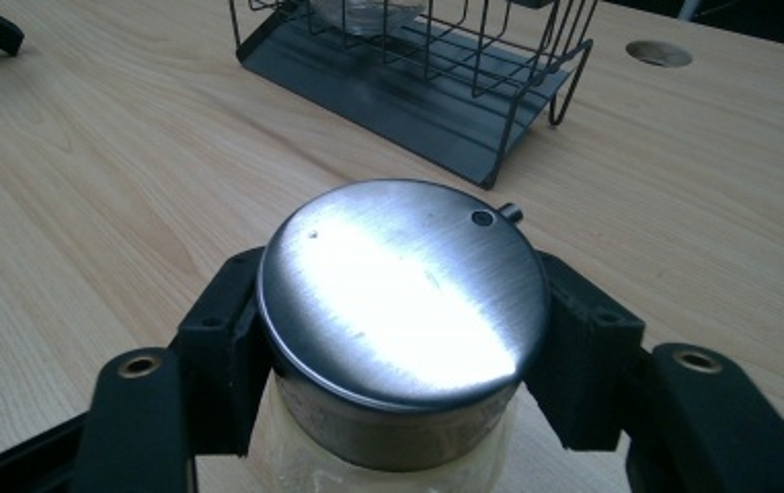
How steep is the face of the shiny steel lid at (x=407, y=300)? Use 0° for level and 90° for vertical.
2 degrees
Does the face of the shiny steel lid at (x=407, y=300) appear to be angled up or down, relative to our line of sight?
up
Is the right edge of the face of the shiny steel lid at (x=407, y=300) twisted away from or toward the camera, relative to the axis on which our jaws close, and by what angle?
1 degree away
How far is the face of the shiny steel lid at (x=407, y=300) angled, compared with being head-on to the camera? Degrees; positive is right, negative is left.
8
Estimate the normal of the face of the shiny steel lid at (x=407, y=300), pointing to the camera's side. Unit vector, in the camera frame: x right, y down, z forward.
x=0.09, y=-0.65, z=-0.76
